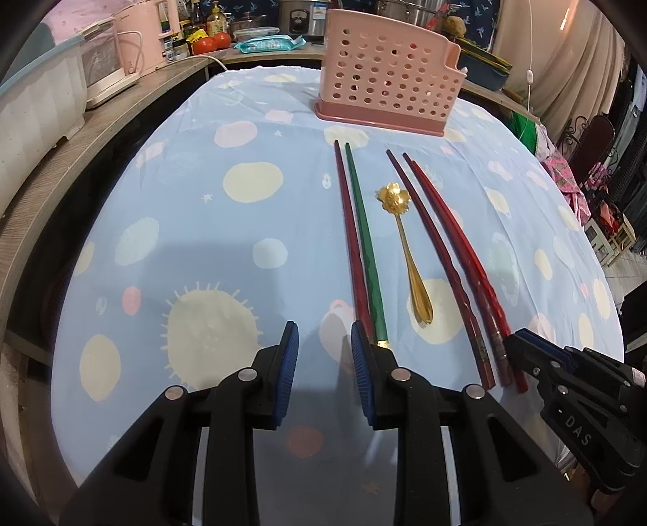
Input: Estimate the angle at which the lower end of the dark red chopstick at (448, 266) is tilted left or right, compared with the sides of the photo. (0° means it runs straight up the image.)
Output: 23 degrees right.
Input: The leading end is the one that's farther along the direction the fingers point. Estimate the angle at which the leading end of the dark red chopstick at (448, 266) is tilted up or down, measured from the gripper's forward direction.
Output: 43 degrees up.
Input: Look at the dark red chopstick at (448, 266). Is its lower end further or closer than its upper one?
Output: Closer.
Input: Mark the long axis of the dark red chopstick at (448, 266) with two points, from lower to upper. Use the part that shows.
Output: (489, 389) and (387, 150)
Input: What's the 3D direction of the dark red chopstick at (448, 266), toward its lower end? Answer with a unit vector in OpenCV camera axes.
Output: (0.17, 0.85, -0.51)
